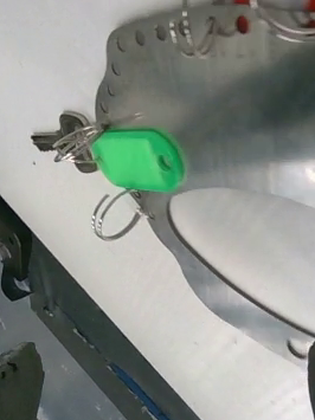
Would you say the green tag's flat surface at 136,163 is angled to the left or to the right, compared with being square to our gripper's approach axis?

Left

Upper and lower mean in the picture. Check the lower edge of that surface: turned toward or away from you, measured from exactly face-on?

Away

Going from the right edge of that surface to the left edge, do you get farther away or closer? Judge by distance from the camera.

Farther away

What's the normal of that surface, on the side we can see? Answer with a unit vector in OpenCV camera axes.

(-0.70, 0.49, -0.53)

